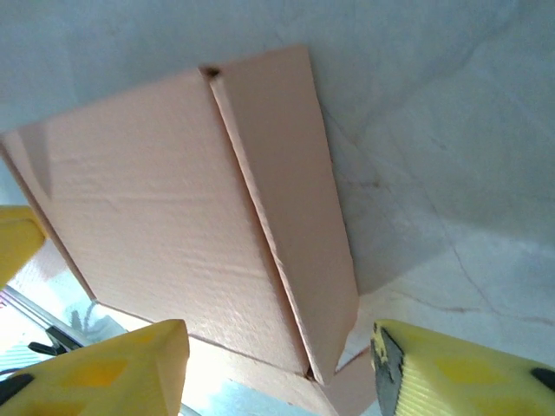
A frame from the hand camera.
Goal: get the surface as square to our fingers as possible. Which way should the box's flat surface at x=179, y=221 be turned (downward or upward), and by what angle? turn it 8 degrees up
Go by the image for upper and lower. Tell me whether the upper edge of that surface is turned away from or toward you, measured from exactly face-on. toward
